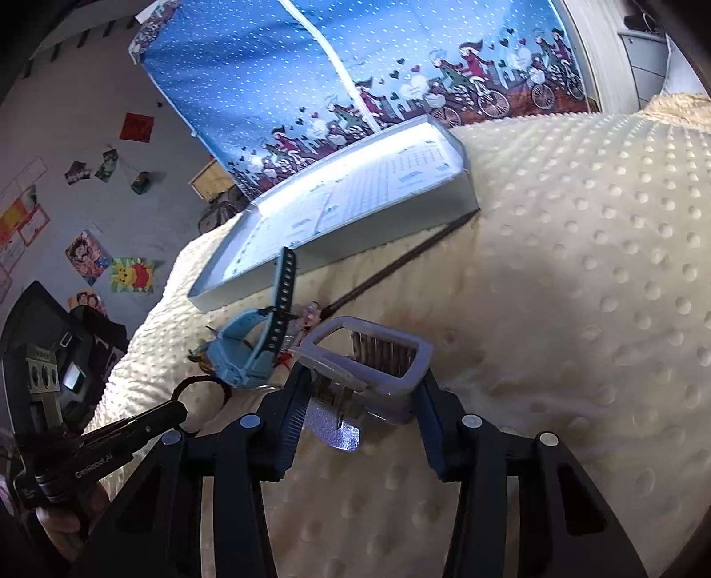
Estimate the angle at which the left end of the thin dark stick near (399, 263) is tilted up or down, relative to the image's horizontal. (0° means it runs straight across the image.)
down by 34°
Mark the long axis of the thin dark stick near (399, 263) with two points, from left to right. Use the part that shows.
(319, 317) and (478, 210)
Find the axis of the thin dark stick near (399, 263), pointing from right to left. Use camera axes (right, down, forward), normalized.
(-0.81, 0.55, 0.19)
